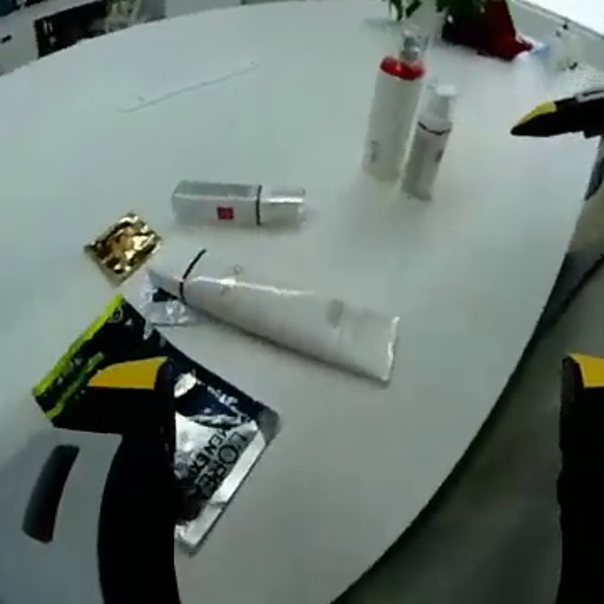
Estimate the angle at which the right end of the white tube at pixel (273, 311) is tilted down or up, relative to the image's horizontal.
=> 22° down
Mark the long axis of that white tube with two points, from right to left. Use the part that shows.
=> (396, 354) and (155, 257)
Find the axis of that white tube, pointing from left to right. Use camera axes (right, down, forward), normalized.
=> x=0.94, y=0.35, z=-0.06
